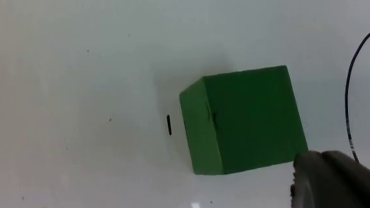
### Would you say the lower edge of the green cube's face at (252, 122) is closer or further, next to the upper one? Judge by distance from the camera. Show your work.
Normal (right, down, forward): x=0.24, y=-0.20, z=-0.95
Result: Closer

